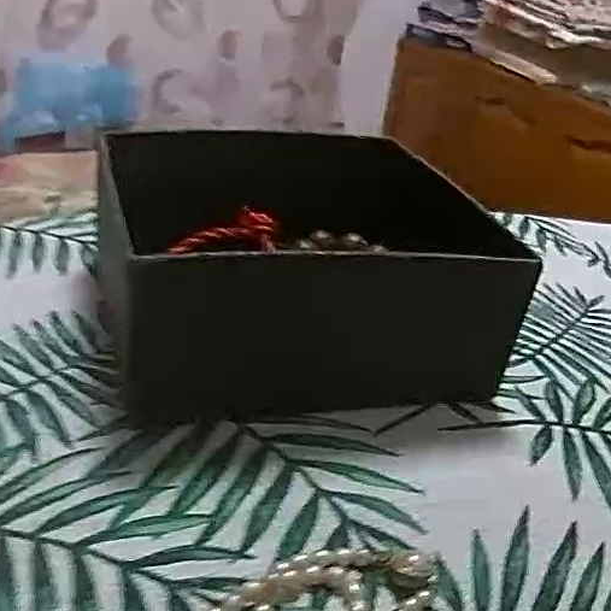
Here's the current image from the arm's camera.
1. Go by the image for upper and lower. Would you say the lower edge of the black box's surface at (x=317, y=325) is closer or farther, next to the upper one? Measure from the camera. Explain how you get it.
Normal (right, down, forward): (0.29, 0.51, -0.81)
Result: farther
